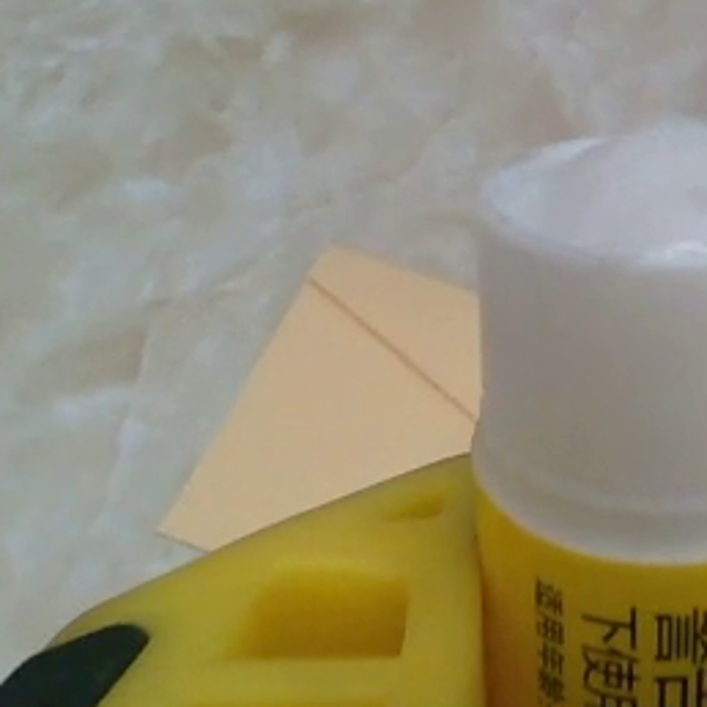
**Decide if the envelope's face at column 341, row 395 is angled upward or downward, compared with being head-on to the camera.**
upward

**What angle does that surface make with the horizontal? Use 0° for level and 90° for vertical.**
1°

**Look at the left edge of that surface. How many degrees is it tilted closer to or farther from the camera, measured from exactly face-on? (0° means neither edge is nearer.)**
farther from the camera by 11°

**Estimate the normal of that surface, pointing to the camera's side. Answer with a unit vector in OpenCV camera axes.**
(-0.16, -0.44, -0.89)

